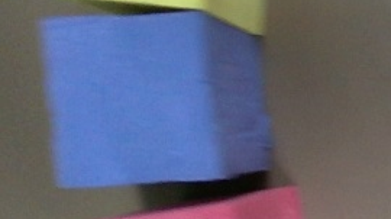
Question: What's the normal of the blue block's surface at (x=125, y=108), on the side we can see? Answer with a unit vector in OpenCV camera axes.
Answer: (-0.46, -0.07, -0.89)

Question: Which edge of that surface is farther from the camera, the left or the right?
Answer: The left edge.

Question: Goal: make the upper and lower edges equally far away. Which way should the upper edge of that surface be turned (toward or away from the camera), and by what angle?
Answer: Turn it toward the camera by 4°.

